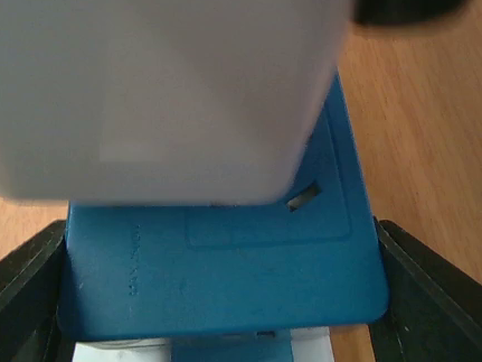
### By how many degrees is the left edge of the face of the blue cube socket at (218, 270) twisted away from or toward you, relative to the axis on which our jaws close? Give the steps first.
Normal (right, down, forward): (0.03, -0.28, -0.96)
Line between the fingertips: (1.00, 0.00, 0.04)
Result: 0 deg

